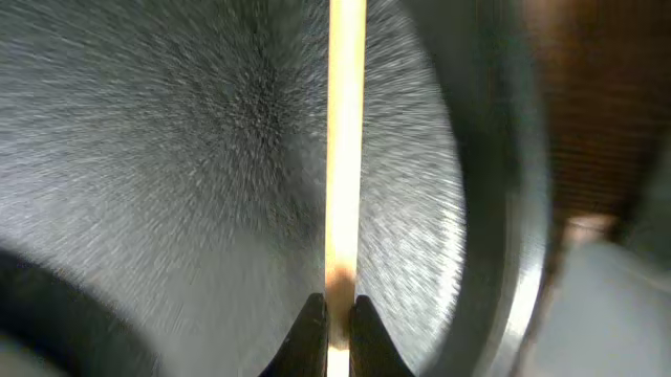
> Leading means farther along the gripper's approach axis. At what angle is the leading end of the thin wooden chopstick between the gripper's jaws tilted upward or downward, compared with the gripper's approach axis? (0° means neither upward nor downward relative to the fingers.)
74 degrees upward
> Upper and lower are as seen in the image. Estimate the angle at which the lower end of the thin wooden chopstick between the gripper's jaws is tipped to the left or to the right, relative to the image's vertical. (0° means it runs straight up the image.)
1 degree to the left
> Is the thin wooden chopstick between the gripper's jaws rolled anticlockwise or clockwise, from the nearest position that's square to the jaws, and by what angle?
0 degrees
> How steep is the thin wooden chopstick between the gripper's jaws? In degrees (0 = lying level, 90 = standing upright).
17 degrees
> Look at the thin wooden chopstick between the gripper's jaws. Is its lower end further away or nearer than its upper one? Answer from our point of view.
further away
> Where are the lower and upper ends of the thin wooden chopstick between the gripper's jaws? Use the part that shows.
x=339, y=376 and x=345, y=0
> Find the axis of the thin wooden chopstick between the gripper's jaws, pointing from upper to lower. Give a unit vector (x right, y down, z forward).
x=-0.01, y=0.99, z=0.16
